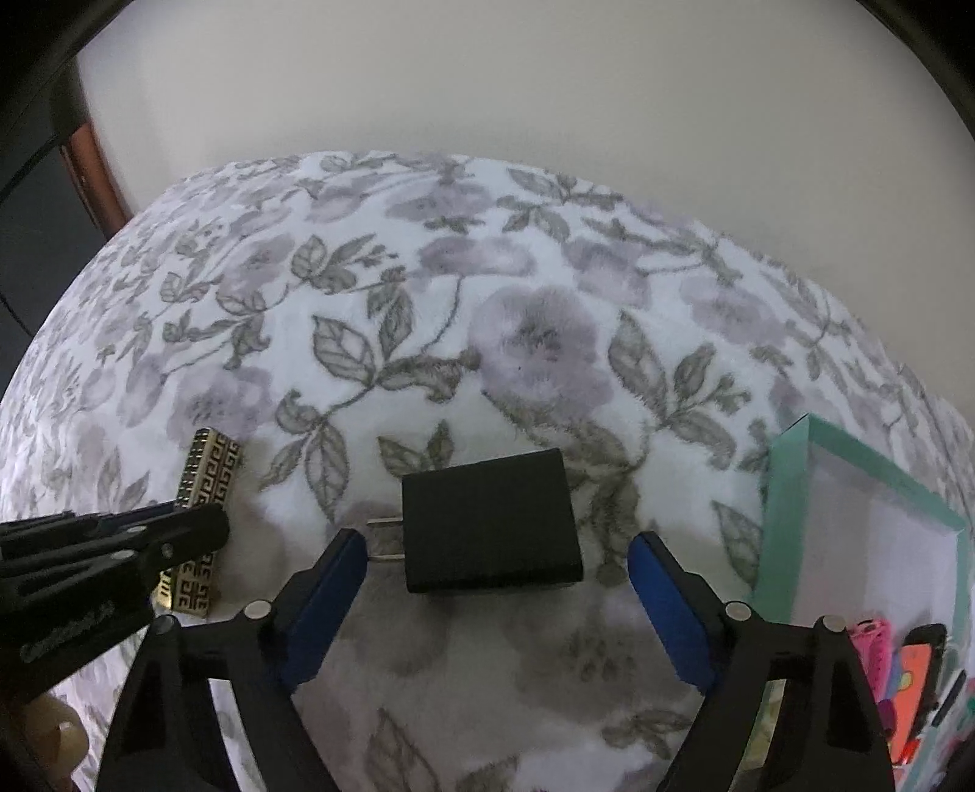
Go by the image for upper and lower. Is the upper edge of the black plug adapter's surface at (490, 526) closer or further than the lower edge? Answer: Further.
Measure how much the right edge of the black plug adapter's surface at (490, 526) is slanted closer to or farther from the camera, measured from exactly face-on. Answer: Closer by 5°.
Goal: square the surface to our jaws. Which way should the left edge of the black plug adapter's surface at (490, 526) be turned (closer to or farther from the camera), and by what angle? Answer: Turn it closer to the camera by 5°.
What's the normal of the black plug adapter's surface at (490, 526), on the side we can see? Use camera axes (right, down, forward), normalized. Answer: [-0.10, -0.53, -0.84]
